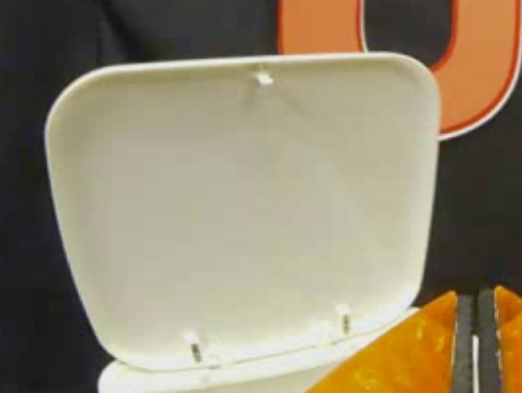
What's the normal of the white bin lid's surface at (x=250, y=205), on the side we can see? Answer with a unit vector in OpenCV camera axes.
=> x=0.39, y=0.39, z=-0.83
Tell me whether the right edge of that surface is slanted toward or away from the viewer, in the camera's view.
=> away from the viewer
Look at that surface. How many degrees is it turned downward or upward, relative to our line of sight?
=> downward by 26°
